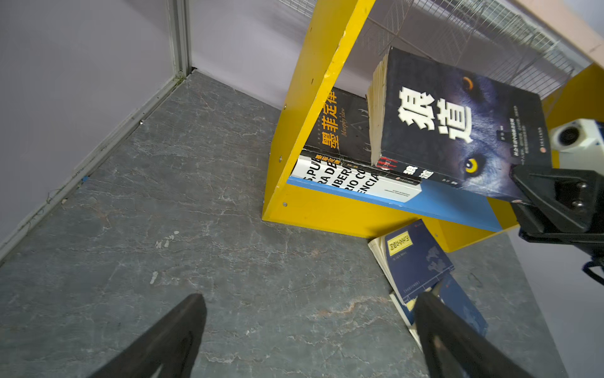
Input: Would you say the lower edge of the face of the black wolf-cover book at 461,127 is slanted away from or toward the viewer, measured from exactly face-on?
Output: Toward the viewer.
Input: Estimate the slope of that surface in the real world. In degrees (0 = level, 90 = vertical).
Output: 20°.
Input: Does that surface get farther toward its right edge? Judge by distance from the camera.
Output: Yes.
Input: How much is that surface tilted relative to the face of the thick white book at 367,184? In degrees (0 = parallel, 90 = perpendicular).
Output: 72°.
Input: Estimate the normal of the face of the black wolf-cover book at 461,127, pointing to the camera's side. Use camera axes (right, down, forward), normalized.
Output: x=0.16, y=-0.28, z=-0.95
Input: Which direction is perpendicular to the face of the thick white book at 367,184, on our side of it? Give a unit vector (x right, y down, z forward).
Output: x=0.01, y=0.82, z=-0.57
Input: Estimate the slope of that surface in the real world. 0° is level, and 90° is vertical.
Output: 89°.
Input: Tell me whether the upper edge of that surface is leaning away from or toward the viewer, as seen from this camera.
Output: Toward the viewer.
